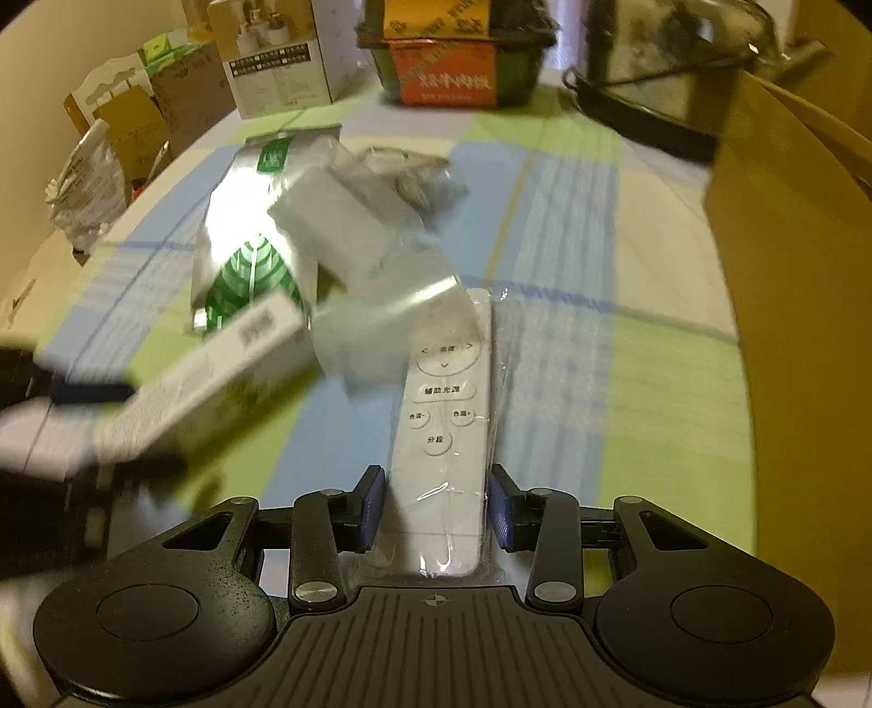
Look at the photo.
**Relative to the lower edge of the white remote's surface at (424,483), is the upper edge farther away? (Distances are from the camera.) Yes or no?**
yes

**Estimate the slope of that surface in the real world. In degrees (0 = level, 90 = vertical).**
11°

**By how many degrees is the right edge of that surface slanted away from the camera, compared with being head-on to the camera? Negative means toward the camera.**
-6

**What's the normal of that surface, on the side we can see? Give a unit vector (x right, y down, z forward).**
[-0.06, -0.70, -0.71]

